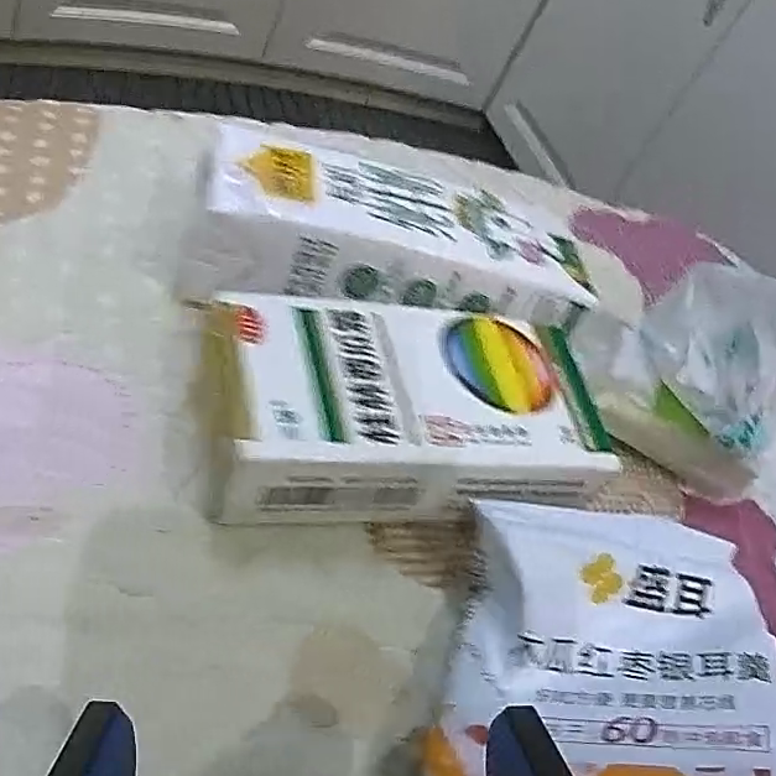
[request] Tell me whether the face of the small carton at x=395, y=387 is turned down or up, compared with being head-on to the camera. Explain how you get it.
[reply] Normal (right, down, forward): (0.36, -0.61, -0.70)
Result: Up.
